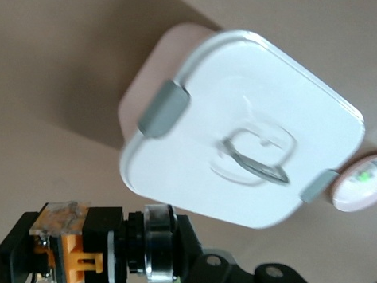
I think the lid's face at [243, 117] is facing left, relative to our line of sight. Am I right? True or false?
false
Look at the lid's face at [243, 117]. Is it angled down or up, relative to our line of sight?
down
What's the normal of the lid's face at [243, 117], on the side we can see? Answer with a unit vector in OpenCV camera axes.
(0.39, 0.57, -0.72)
